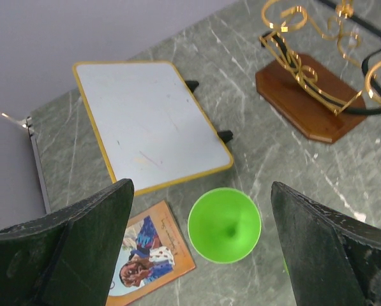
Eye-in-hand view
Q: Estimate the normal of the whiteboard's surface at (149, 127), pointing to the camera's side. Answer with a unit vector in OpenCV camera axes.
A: (0.29, -0.59, -0.75)
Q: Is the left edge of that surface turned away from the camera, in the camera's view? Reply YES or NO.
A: NO
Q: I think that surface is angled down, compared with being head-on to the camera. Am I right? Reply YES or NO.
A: NO
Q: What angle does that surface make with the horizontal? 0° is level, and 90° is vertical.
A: 34 degrees
